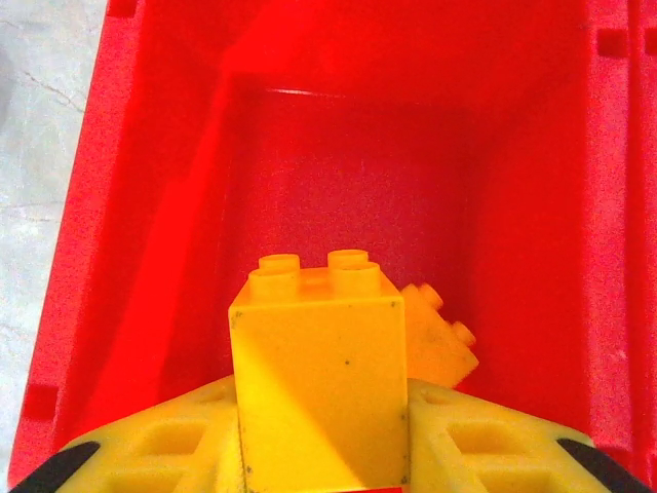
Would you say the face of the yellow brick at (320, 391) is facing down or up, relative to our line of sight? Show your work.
Normal (right, down, forward): (0.06, 0.10, -0.99)
Result: down
